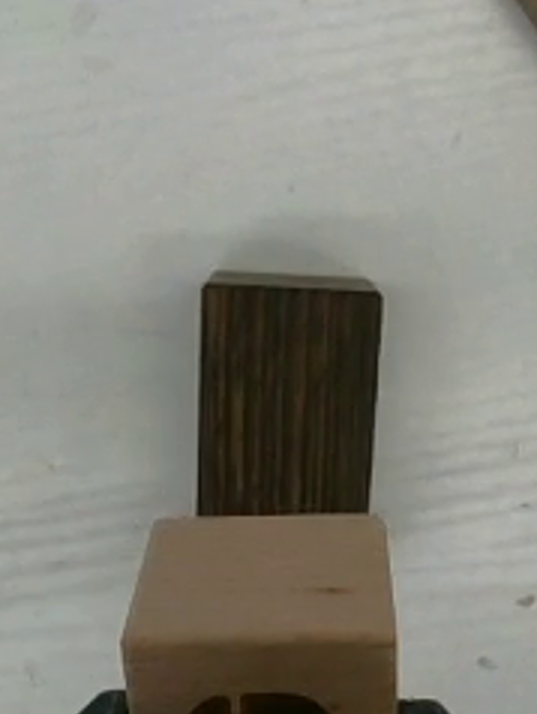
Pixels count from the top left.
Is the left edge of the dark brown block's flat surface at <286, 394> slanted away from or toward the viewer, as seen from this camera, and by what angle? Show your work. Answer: Normal (right, down, forward): [-0.02, 0.12, -0.99]
Result: 0°
